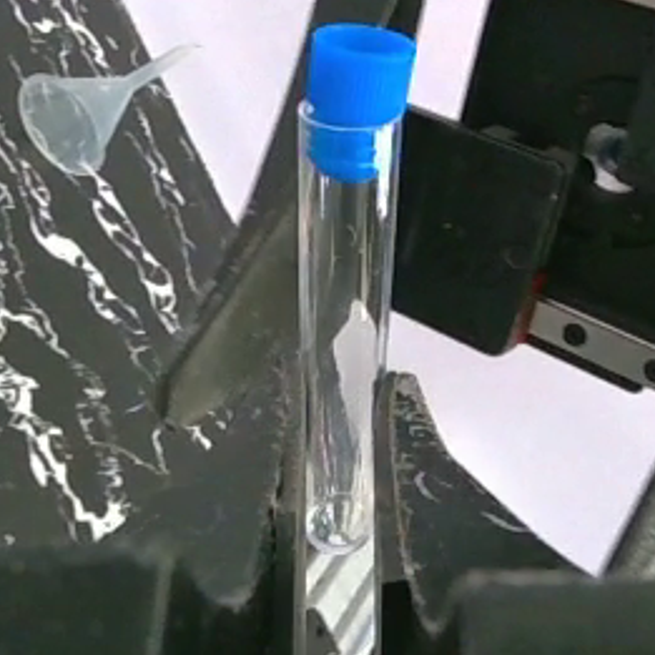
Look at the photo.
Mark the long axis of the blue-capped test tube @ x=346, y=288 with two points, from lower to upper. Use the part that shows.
x=337, y=553 and x=355, y=25

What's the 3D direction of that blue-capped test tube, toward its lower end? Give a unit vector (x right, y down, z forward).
x=-0.02, y=0.80, z=0.59

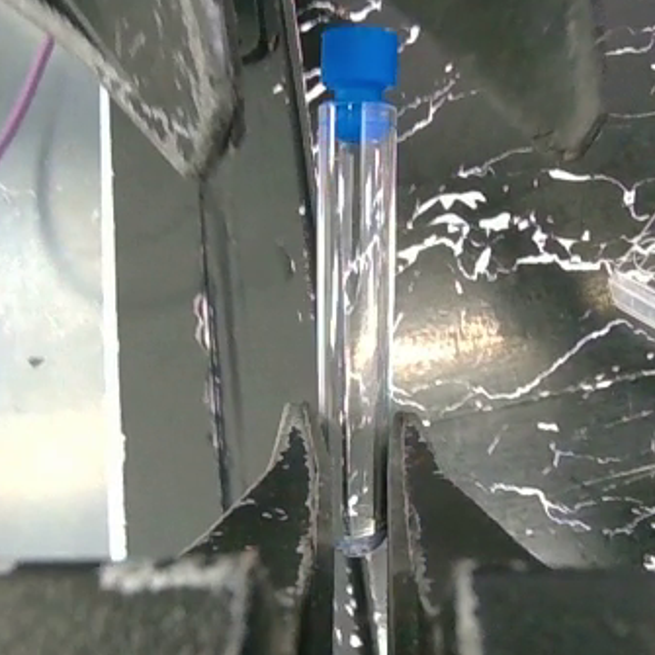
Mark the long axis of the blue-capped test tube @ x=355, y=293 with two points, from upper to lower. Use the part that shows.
x=353, y=26 and x=358, y=554

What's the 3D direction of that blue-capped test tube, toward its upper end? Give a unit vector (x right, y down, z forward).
x=-0.01, y=-1.00, z=-0.09

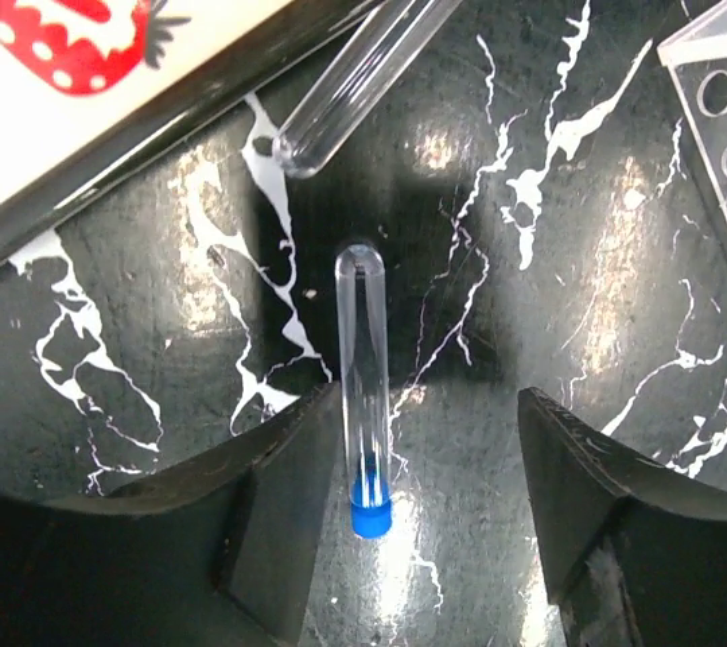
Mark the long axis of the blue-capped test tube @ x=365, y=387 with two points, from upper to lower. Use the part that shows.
x=358, y=244 and x=372, y=538

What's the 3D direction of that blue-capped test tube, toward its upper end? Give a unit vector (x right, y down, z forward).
x=-0.04, y=-0.94, z=-0.34

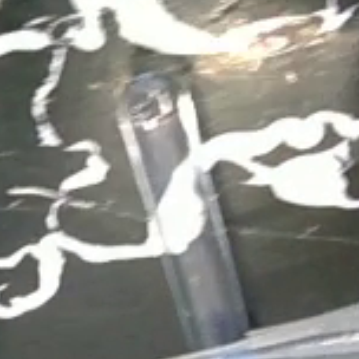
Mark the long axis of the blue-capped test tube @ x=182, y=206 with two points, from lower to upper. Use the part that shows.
x=225, y=343 and x=140, y=72

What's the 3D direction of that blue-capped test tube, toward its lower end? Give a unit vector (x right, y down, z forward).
x=0.24, y=0.79, z=0.56

